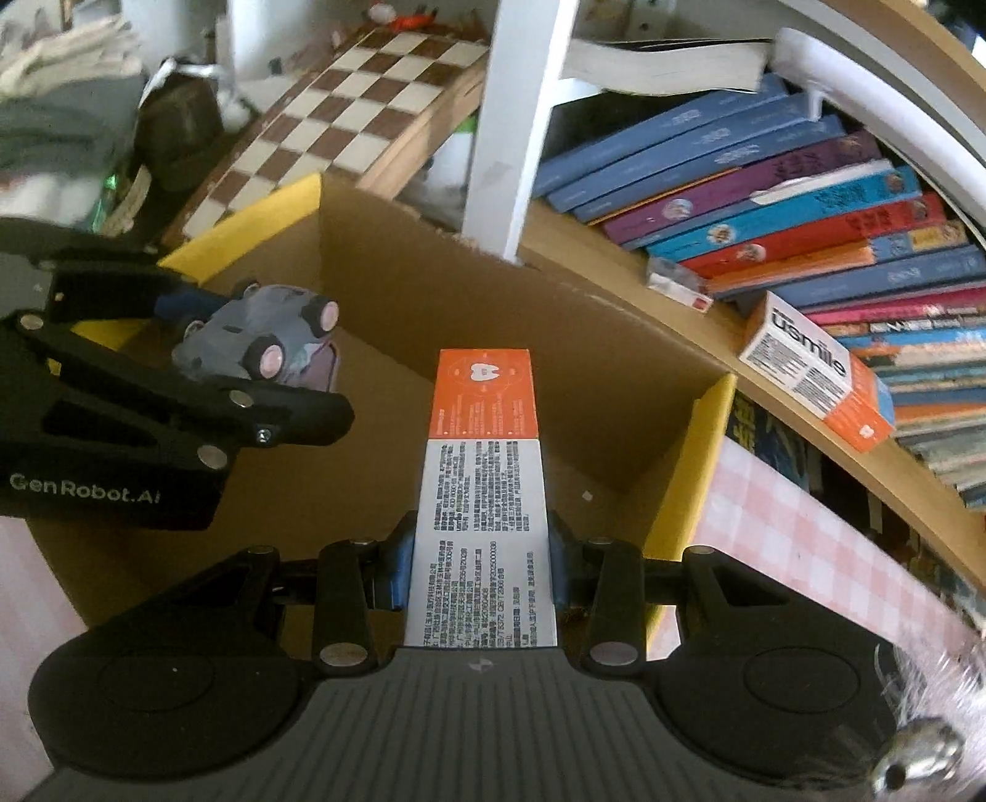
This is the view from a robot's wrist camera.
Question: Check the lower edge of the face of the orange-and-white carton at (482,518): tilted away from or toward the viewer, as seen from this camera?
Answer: toward

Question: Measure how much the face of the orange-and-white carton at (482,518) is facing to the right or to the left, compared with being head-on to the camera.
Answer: left by 1°

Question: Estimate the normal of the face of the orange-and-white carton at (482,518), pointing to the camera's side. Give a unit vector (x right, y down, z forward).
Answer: [0.00, -0.75, -0.67]

